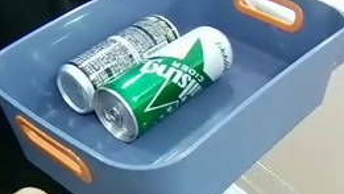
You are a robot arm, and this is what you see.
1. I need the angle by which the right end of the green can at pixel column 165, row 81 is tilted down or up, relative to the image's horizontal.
36 degrees up
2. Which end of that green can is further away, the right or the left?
Right
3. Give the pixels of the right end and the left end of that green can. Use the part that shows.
column 227, row 38 and column 104, row 125
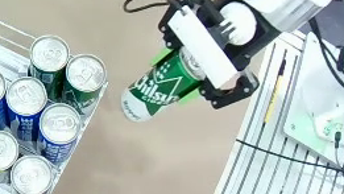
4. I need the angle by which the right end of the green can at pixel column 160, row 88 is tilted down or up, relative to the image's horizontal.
37 degrees up
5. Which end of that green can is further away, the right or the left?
Left
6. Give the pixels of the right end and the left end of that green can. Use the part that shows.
column 195, row 61 and column 125, row 114
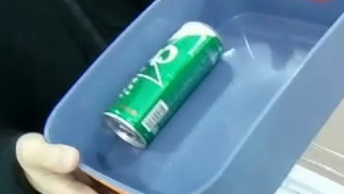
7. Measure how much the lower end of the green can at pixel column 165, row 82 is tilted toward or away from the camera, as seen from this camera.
20 degrees toward
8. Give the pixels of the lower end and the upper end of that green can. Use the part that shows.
column 118, row 136 and column 215, row 31
